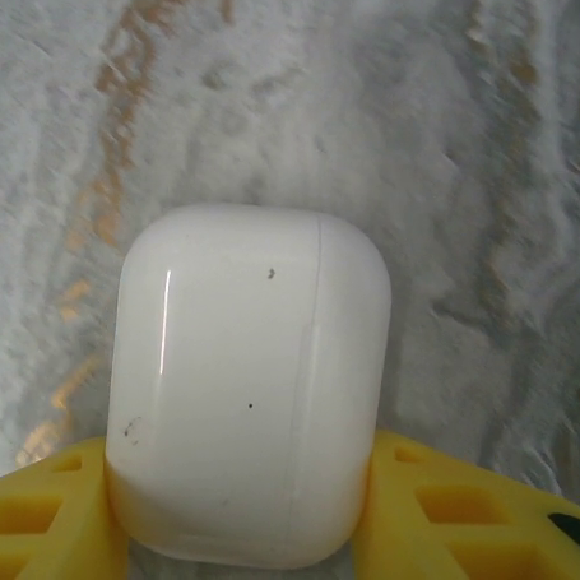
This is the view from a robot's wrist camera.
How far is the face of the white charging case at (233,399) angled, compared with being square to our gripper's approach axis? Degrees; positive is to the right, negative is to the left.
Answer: -3
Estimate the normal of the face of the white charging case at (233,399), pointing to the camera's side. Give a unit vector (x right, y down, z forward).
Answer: x=0.06, y=0.07, z=-1.00
